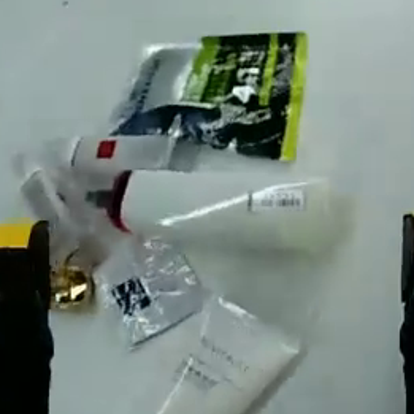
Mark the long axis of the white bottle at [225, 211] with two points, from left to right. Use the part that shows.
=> [109, 199] and [342, 213]
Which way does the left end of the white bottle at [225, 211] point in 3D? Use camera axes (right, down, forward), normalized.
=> [-0.94, -0.07, 0.33]
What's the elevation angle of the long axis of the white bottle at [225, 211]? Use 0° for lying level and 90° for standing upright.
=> 0 degrees
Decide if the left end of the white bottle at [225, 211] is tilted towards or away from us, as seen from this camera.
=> Away from us
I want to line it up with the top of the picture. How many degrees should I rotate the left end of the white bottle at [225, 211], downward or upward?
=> Turn it 4 degrees downward
